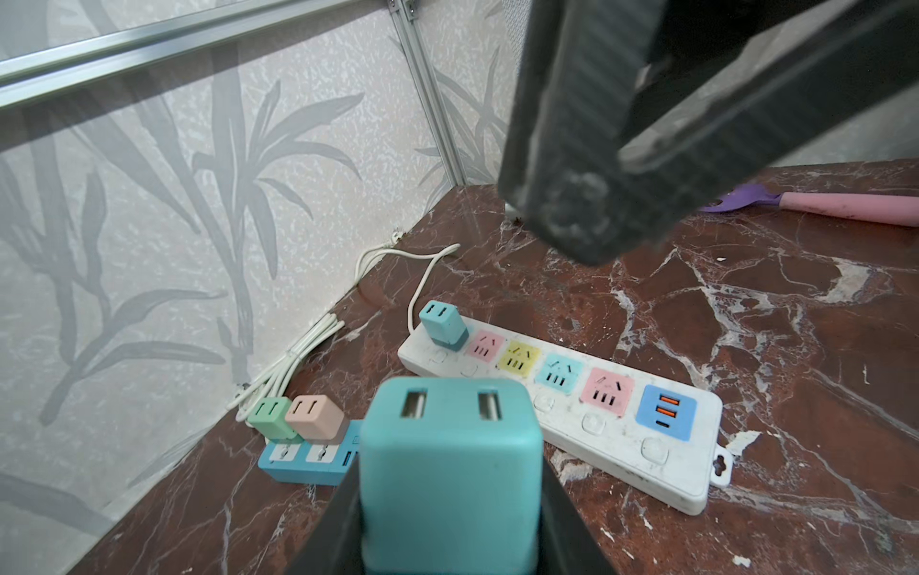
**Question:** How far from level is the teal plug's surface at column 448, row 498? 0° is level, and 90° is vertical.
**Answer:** 60°

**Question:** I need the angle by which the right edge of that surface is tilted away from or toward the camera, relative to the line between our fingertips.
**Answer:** 2° toward

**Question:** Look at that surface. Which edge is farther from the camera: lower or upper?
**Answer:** lower

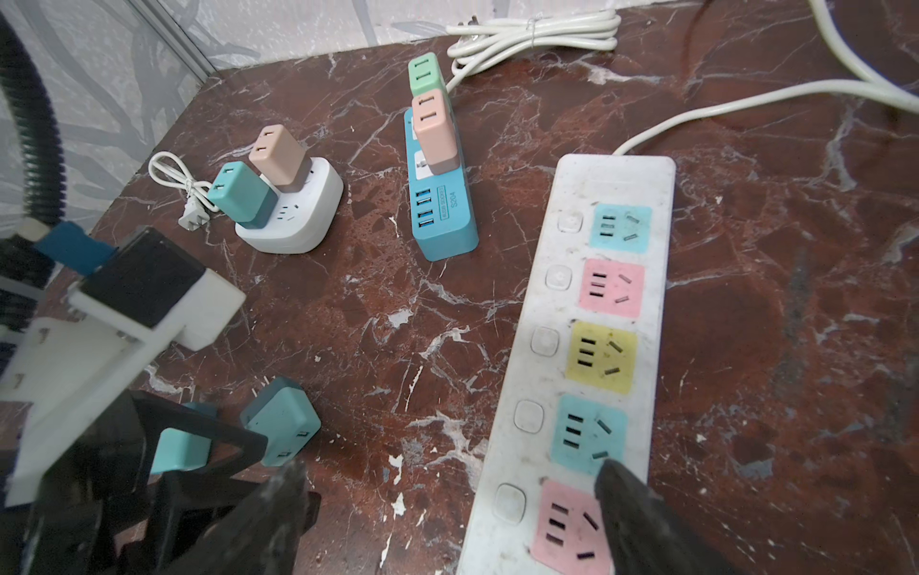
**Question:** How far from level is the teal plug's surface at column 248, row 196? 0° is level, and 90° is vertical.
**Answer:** 89°

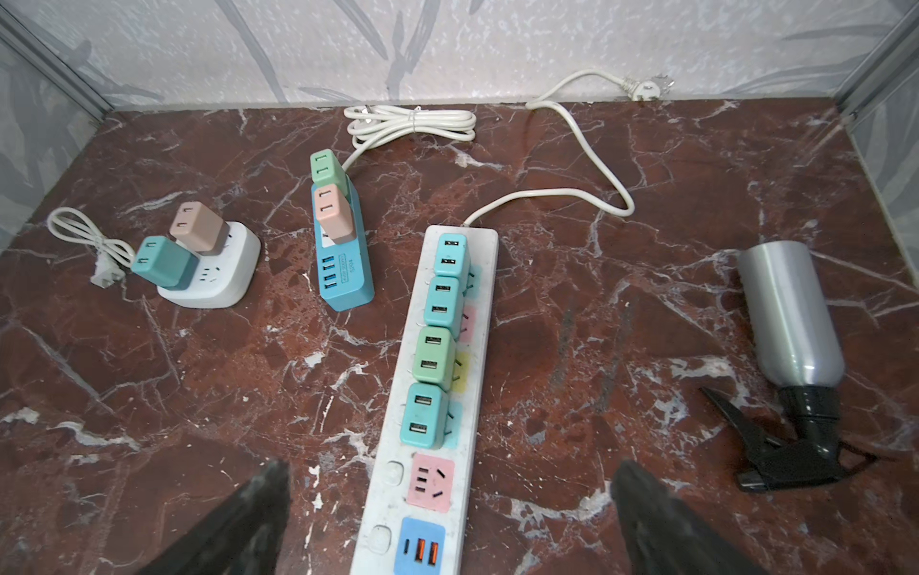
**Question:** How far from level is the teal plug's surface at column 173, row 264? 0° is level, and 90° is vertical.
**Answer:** 90°

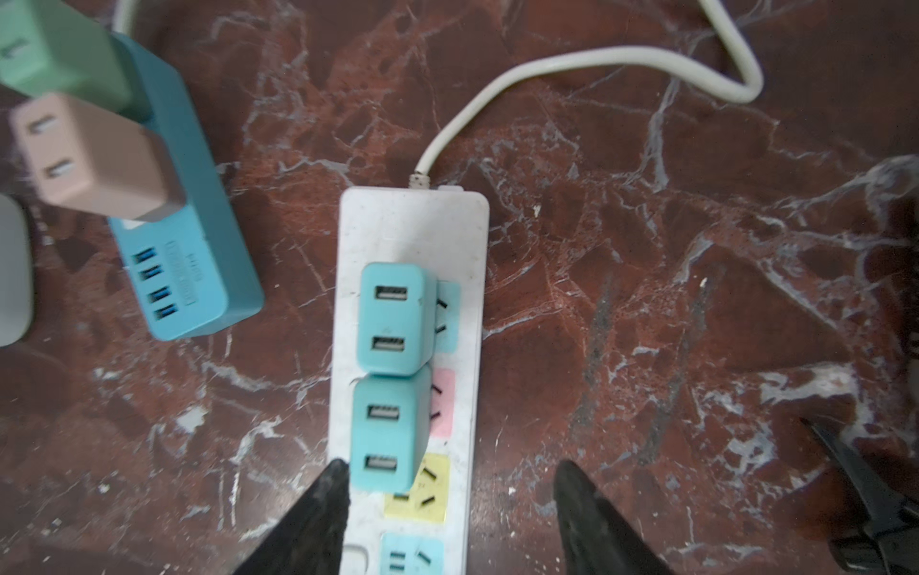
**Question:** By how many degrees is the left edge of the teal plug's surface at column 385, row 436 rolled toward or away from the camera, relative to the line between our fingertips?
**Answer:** 4° away

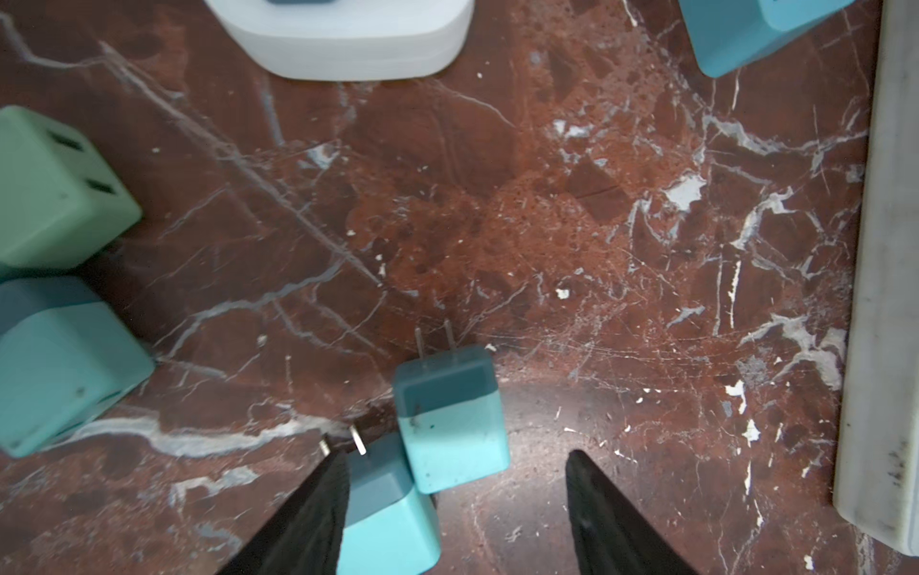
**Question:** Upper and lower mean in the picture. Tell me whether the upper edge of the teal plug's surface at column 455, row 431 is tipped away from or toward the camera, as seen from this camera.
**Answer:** toward

